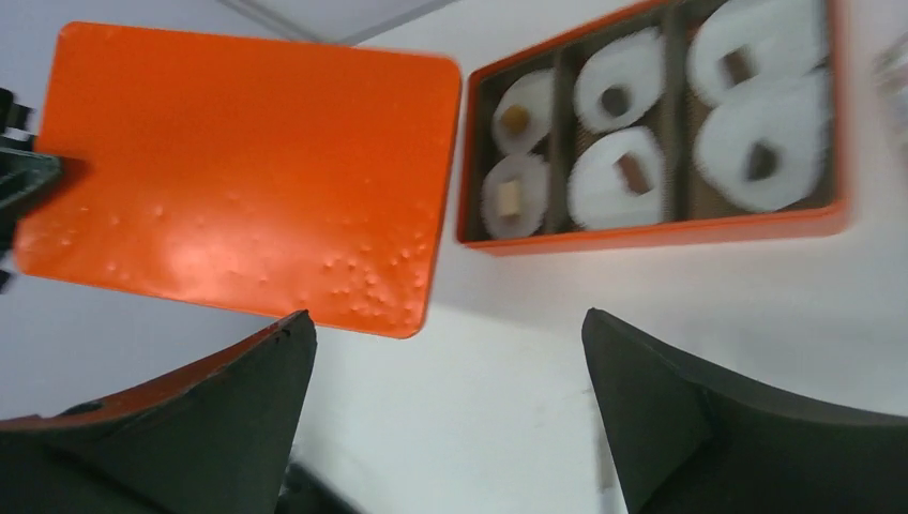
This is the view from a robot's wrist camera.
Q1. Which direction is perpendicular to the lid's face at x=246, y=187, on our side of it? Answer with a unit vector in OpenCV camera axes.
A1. [-0.09, -0.10, -0.99]

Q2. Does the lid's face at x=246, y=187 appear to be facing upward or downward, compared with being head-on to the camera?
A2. up

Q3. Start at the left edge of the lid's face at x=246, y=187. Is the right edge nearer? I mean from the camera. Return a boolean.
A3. true

